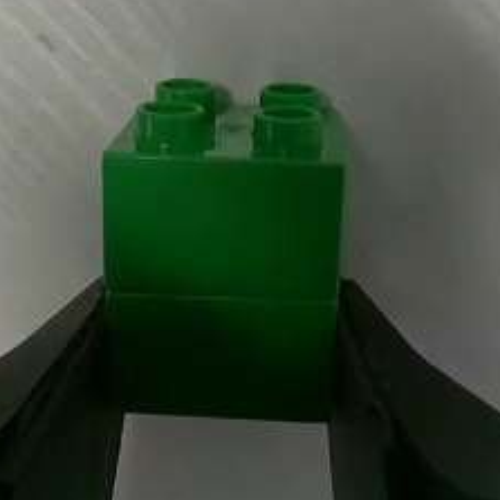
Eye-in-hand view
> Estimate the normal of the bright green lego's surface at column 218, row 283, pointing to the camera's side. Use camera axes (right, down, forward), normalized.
(-0.09, 0.35, -0.93)
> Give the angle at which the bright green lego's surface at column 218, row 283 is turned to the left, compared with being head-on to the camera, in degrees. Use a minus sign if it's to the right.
7
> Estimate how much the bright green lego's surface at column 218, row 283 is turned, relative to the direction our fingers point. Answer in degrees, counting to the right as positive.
-5
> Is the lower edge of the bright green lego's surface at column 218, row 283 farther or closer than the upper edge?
Farther
